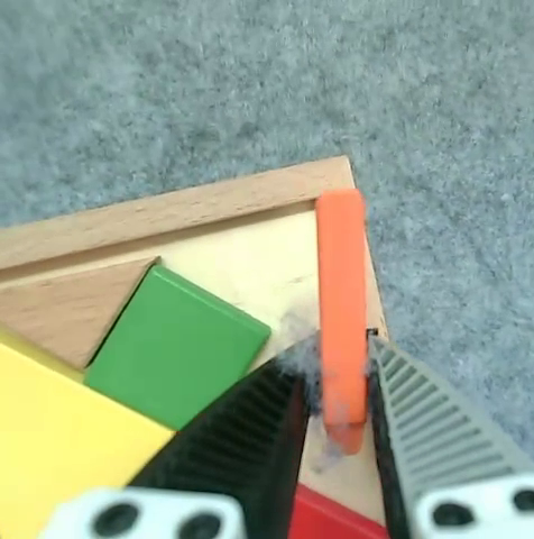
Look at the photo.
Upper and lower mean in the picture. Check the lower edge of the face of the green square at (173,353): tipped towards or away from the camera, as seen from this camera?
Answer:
away
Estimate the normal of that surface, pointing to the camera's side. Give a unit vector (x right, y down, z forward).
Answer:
[-0.02, 0.08, -1.00]
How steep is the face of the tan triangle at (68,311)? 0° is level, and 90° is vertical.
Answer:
3°
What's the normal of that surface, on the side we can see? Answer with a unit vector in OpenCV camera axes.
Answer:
[-0.06, 0.03, -1.00]
